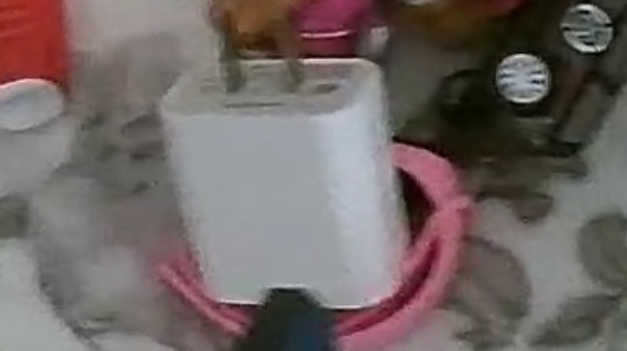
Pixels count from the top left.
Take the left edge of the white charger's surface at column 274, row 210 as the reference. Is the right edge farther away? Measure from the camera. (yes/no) No
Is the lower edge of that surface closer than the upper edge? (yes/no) No
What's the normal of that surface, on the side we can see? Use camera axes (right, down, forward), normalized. [-0.26, 0.46, -0.85]
